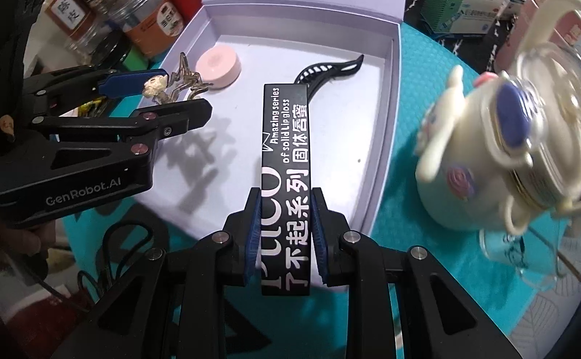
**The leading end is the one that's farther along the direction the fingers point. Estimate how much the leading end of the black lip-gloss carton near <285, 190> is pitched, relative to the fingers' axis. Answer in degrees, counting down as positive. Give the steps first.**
Ends: upper <284, 83>; lower <287, 296>
Axis, lower to upper (right, down, forward): (-0.02, -0.99, 0.11)
Fingers: (-0.02, -0.44, 0.90)
Result: -57

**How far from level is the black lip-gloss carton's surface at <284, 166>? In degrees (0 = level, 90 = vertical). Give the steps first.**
Normal (right, down, forward): (-0.04, -0.10, -0.99)
Up: (-0.13, -0.14, -0.98)
Result: 6 deg

